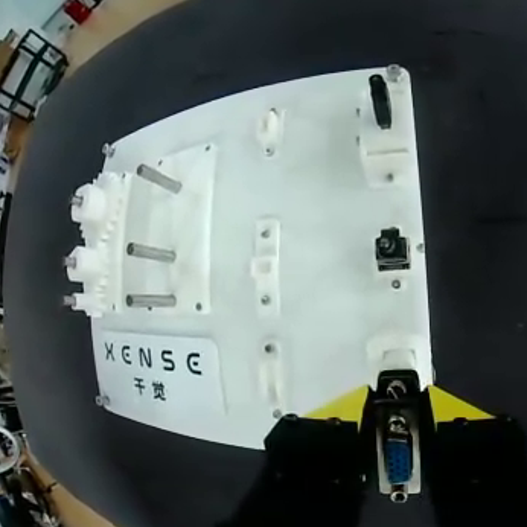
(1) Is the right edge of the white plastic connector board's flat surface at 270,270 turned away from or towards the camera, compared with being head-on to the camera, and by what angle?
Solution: towards by 24°
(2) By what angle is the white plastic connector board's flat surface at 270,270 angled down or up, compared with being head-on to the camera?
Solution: up by 5°
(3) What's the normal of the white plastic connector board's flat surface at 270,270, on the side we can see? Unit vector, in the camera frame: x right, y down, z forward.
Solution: (-0.42, -0.10, -0.90)
